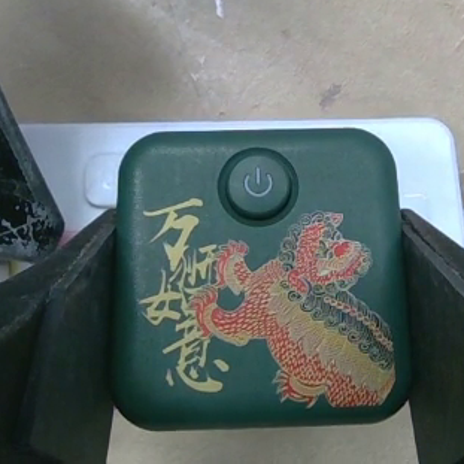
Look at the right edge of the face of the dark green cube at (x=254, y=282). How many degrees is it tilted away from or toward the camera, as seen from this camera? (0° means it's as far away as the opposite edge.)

0 deg

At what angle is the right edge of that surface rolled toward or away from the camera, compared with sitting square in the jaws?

1 deg away

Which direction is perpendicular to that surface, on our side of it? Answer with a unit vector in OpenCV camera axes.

x=-0.04, y=-0.17, z=-0.98

